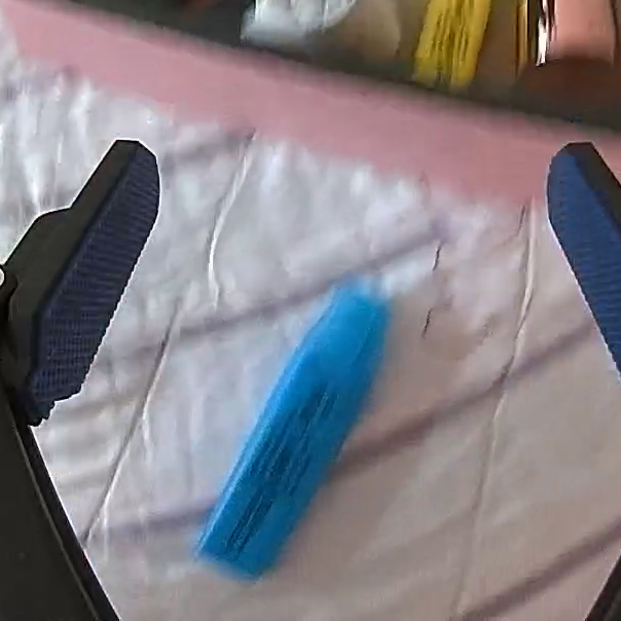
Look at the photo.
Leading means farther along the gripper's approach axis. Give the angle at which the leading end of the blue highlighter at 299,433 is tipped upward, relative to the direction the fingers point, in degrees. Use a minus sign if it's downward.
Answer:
30
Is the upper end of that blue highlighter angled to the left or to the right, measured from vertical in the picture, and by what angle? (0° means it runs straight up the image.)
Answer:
29 degrees right
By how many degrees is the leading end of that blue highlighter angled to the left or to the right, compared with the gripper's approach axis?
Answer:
28 degrees right
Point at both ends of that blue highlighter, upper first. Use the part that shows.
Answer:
372,294 and 221,566
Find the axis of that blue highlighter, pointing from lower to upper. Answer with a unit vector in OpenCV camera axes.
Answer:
[0.45, -0.87, 0.22]
